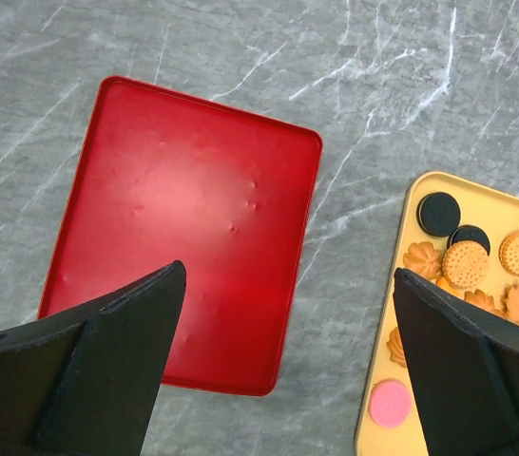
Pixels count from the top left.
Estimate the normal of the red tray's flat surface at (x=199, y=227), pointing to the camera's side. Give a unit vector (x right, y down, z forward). x=0.13, y=-0.07, z=-0.99
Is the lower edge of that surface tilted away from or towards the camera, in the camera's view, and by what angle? 4 deg towards
